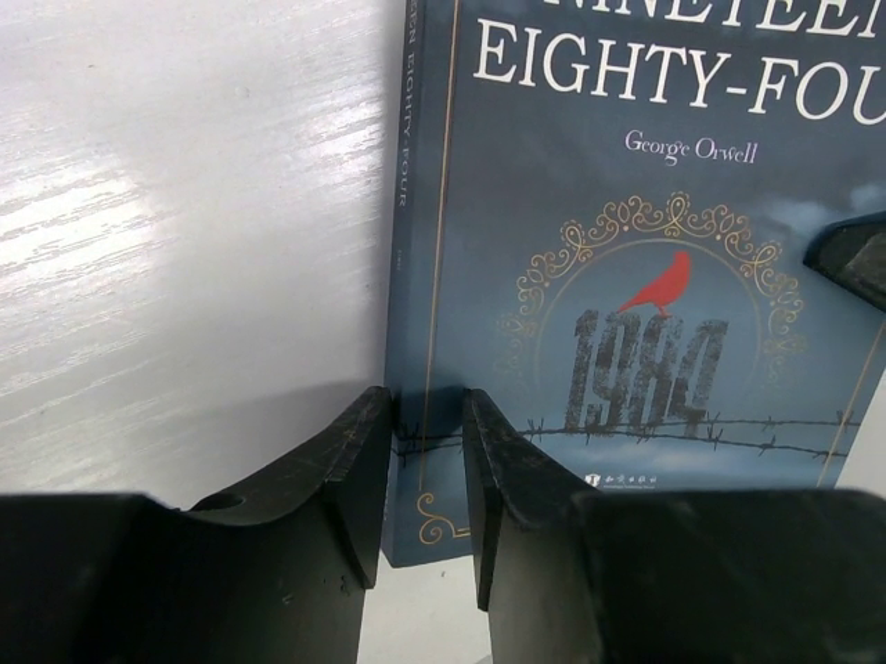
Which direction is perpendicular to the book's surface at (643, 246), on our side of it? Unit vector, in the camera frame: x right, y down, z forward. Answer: (0.13, 0.30, -0.94)
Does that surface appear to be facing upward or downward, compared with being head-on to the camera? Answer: down
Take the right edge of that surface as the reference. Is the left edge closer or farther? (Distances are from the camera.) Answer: closer
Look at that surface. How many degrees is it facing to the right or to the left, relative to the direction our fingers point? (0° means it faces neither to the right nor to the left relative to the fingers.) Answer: right by 10°
